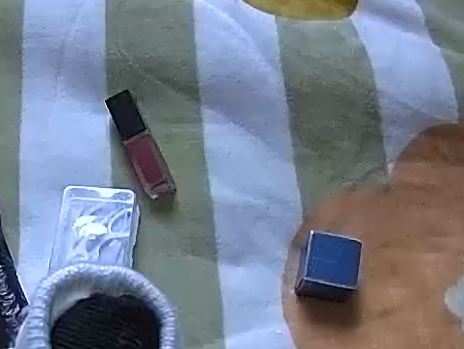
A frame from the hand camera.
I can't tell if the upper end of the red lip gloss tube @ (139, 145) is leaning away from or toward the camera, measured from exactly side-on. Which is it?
Away.
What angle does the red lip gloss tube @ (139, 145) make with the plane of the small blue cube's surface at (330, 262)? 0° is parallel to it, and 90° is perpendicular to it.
7 degrees.
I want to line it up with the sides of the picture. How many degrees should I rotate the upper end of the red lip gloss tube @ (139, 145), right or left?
Turn it right by 25 degrees.
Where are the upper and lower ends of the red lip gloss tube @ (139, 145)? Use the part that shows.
(115, 94) and (163, 198)
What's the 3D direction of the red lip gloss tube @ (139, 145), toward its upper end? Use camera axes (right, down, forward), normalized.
[-0.42, -0.86, 0.28]
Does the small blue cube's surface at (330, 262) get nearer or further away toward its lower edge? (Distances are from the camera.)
Nearer.
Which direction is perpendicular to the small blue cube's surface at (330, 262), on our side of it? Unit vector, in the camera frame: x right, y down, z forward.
[0.05, -0.45, -0.89]
